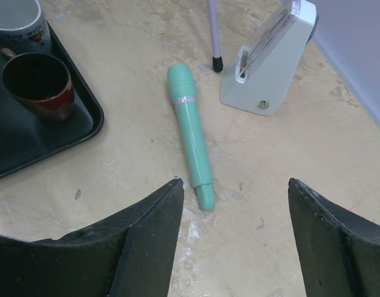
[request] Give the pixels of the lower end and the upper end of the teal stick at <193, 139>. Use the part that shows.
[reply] <209, 210> and <176, 64>
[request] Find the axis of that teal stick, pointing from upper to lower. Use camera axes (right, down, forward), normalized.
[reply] x=0.21, y=0.95, z=-0.23
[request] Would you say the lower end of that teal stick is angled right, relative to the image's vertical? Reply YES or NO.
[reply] YES
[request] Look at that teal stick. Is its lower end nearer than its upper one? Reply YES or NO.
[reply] YES
